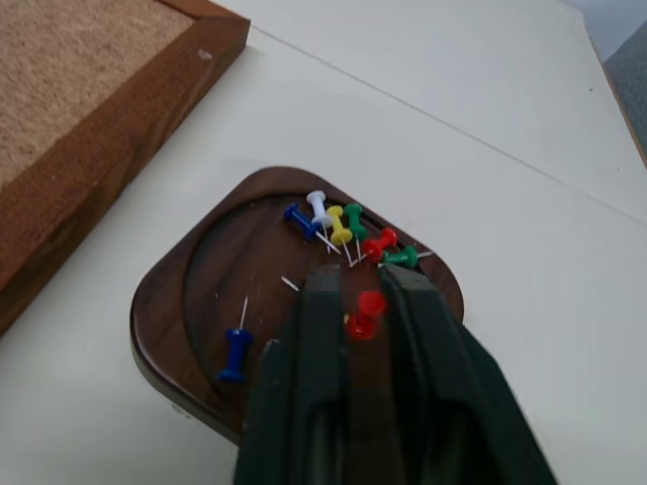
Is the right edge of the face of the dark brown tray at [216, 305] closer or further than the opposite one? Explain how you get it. Normal (right, down, forward): x=0.39, y=-0.53, z=-0.75
Result: further
